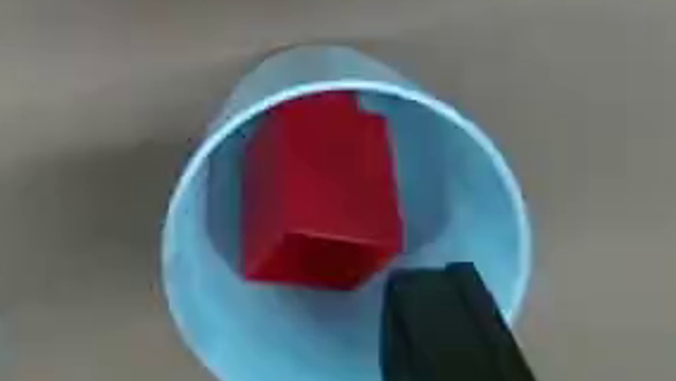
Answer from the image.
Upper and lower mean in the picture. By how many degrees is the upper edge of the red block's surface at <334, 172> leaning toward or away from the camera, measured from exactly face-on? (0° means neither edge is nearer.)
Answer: away by 26 deg
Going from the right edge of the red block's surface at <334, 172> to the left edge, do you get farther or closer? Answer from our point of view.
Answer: closer
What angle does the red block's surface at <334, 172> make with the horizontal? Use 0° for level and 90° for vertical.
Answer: 46 deg
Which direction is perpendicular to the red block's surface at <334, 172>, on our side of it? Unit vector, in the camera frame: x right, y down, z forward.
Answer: (0.27, -0.40, -0.88)
